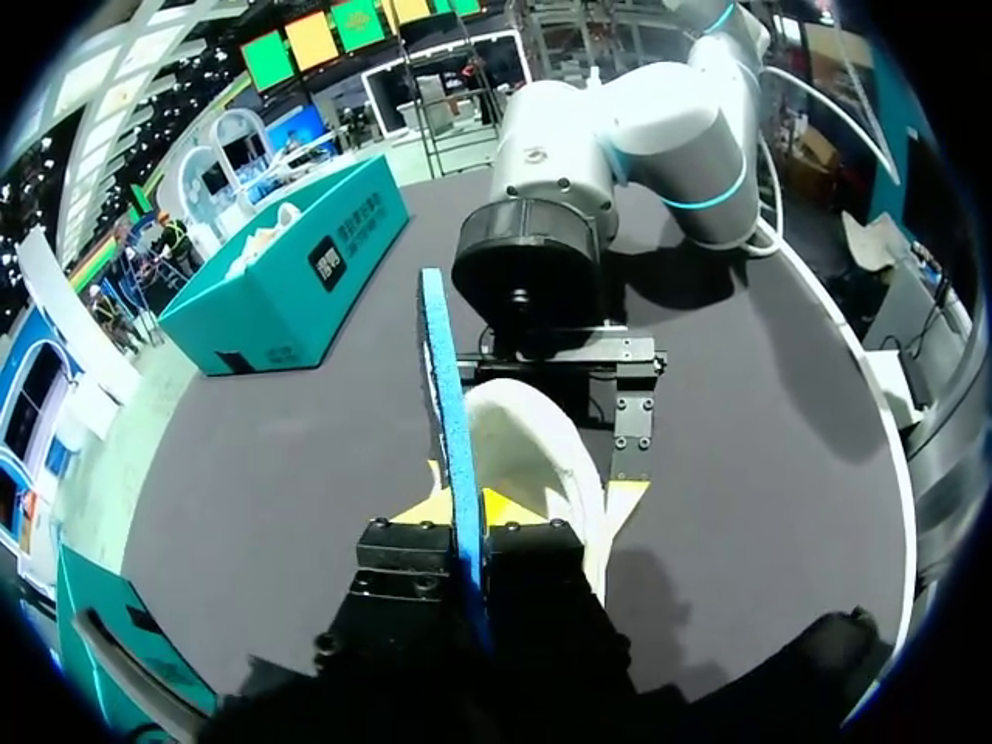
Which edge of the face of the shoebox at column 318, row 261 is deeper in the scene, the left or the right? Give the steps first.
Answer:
Normal (right, down, forward): [0.97, -0.04, -0.24]
Result: right
